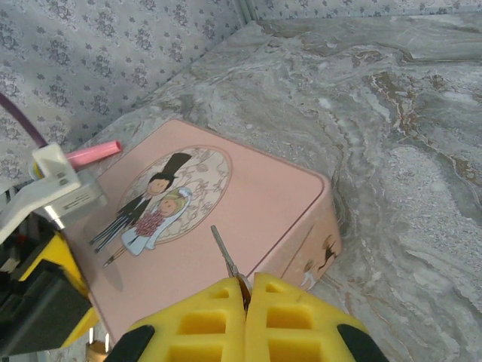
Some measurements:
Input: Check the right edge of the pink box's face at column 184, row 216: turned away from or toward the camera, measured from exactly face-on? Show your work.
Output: Normal (right, down, forward): [-0.38, -0.64, -0.67]
Result: toward
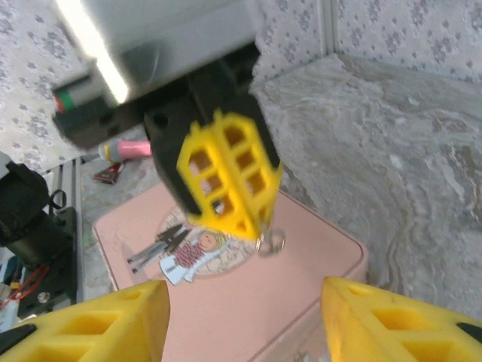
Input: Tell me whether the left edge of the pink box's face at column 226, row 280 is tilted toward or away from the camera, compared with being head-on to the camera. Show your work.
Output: Normal (right, down, forward): [-0.25, -0.75, -0.61]
Result: away
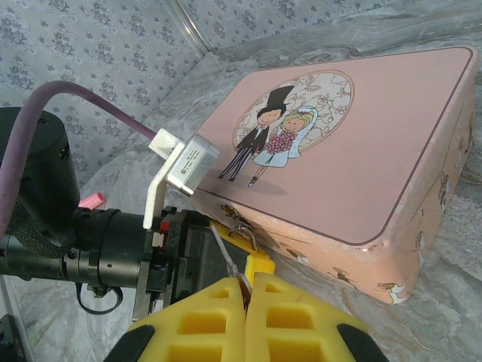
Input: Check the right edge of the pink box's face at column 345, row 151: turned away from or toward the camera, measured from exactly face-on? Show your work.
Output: Normal (right, down, forward): [-0.50, -0.61, -0.62]
Result: toward
